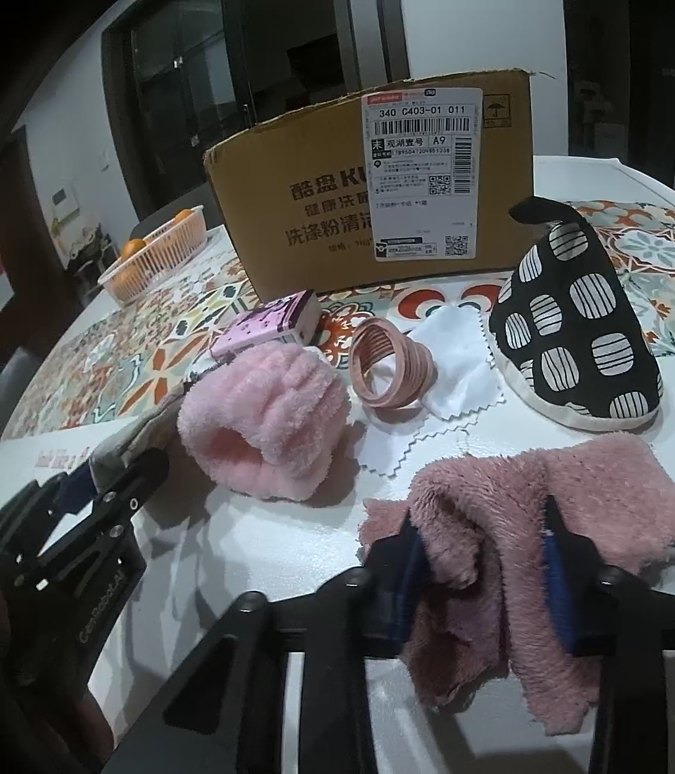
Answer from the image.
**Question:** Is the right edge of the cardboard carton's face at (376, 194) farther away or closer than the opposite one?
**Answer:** Closer.

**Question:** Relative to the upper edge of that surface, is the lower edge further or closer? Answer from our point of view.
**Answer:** Further.

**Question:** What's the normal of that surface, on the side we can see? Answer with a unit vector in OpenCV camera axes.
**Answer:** [-0.20, 0.73, -0.65]

